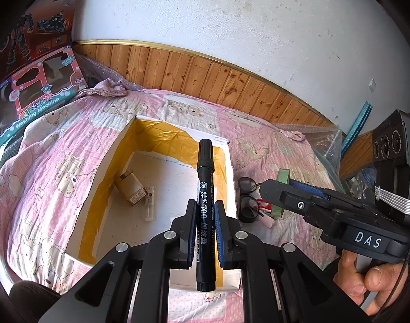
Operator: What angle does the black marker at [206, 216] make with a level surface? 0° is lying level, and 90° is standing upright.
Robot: 10 degrees
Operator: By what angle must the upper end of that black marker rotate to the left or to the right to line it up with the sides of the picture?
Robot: 0 degrees
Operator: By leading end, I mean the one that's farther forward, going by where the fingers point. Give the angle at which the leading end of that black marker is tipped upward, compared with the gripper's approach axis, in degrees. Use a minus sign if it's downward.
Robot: 43
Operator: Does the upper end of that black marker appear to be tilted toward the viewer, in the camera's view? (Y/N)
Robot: N
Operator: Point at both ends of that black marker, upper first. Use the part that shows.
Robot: [206, 138] and [205, 292]
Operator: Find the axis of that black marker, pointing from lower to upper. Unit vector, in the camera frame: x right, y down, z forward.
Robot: (0.00, -0.84, 0.54)
